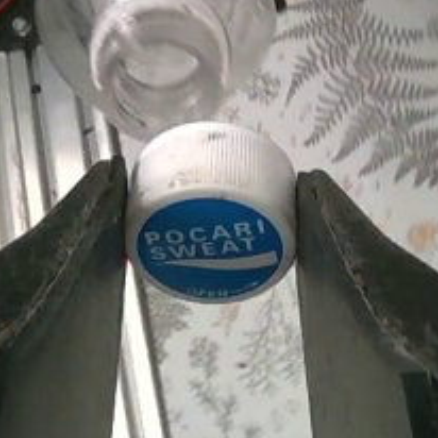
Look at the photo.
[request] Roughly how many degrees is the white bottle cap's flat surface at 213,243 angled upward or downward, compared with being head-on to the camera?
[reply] 44 degrees downward
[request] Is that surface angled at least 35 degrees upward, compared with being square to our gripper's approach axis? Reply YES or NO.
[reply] NO
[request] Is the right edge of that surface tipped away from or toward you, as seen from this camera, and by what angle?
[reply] 2 degrees toward me
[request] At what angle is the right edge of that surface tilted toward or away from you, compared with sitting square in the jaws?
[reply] 0 degrees
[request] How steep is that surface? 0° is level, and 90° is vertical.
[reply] 57 degrees
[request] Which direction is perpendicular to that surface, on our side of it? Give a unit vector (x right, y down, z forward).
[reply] [-0.02, 0.67, -0.74]
